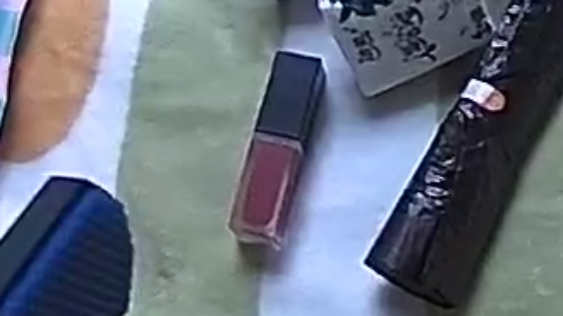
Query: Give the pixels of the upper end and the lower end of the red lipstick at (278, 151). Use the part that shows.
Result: (302, 53) and (256, 249)
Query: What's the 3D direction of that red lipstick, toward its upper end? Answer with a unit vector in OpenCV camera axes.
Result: x=0.23, y=-0.95, z=0.23
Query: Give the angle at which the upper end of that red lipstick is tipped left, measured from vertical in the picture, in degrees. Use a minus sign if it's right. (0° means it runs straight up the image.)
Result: -13
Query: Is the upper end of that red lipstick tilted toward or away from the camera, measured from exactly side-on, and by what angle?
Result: Away by 14 deg.
